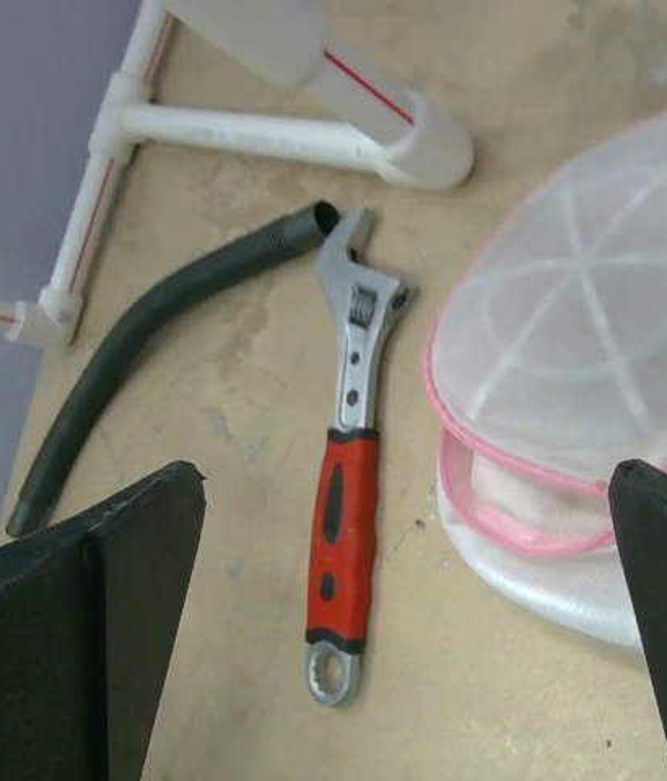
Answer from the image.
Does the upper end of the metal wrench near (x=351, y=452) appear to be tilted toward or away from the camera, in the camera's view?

away from the camera

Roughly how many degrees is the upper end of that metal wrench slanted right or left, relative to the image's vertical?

4 deg right

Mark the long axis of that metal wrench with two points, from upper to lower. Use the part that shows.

(x=367, y=210) and (x=336, y=705)

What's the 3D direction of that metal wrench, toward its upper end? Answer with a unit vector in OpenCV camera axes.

[0.07, -0.97, 0.21]

